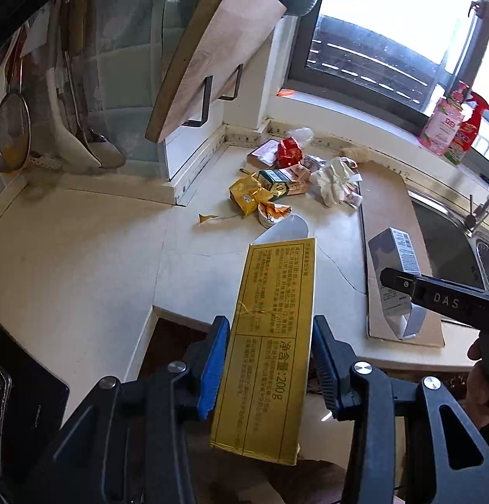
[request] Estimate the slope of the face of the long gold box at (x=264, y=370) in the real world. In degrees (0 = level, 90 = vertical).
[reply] 27°
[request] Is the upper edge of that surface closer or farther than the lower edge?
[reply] Farther
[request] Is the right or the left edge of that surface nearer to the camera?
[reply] The right edge
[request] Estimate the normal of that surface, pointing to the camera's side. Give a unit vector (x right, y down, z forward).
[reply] (-0.37, -0.63, -0.68)
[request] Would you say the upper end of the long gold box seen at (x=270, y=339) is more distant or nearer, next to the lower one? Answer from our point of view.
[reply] More distant
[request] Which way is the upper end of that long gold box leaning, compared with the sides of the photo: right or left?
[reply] Right
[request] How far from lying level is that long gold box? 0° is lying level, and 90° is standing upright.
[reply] 0°
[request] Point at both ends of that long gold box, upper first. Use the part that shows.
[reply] (x=289, y=214) and (x=248, y=460)
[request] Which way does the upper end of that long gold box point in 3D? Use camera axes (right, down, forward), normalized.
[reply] (0.21, -0.78, 0.58)
